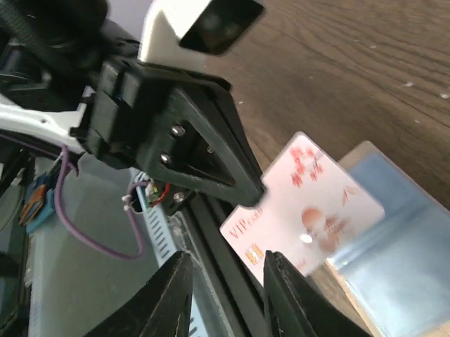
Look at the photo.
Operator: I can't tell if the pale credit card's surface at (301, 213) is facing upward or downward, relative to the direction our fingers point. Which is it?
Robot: Up.
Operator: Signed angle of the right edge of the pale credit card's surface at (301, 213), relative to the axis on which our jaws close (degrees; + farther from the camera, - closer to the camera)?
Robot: -39
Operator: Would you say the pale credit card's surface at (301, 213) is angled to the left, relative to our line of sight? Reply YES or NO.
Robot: YES
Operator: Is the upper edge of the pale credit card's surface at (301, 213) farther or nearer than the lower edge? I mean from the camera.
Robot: Nearer.
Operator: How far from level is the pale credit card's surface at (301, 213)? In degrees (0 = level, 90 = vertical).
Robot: 26 deg.
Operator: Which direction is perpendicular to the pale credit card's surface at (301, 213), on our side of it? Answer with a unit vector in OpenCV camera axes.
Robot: (-0.64, 0.09, -0.77)
